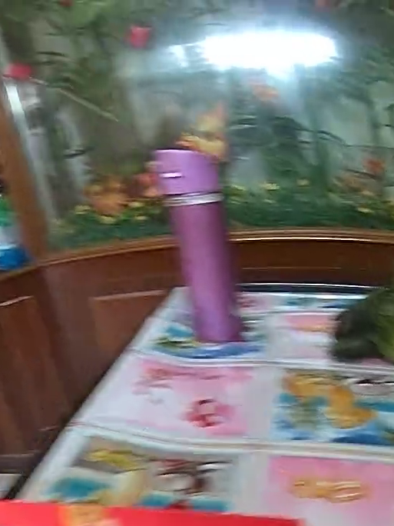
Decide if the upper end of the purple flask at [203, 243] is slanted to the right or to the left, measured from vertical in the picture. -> Left.
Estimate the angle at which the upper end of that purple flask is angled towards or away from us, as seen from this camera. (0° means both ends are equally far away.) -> Towards by 11 degrees.
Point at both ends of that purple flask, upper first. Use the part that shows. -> [182, 146] and [219, 342]
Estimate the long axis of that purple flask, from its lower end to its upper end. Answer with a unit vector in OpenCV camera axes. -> x=-0.15, y=-0.97, z=-0.22
